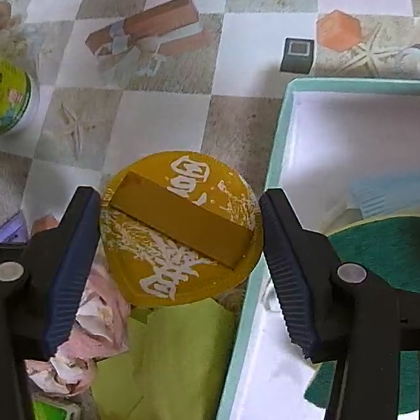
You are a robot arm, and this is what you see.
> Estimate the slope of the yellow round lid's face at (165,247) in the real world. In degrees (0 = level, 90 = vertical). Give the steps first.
Normal (right, down, forward): (-0.04, -0.09, -0.99)
Up: (-0.28, -0.12, -0.95)
Result: 14 degrees
